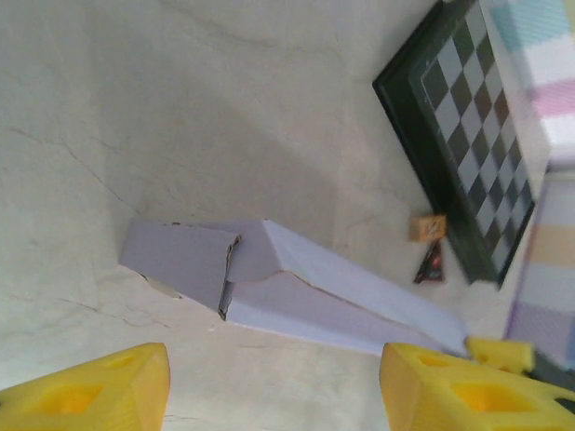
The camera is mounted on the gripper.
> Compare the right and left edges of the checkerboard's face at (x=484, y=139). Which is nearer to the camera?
Left
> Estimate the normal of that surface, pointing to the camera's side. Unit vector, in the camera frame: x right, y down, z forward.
[0.64, 0.05, -0.77]
